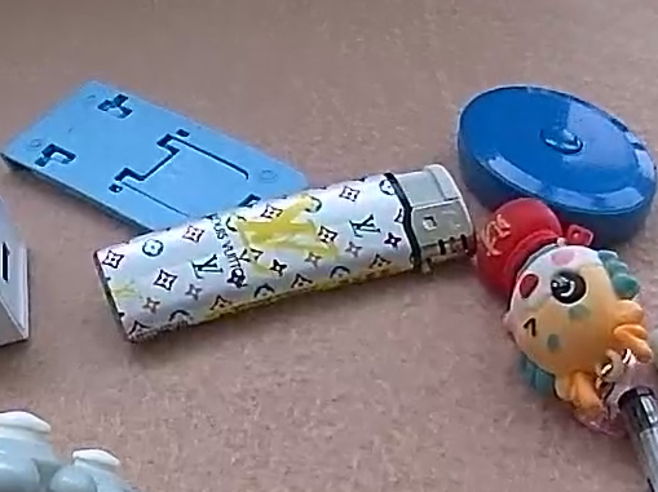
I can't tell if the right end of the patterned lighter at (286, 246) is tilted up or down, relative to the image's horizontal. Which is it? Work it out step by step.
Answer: Ends: right (466, 207); left (108, 300)
Result: up
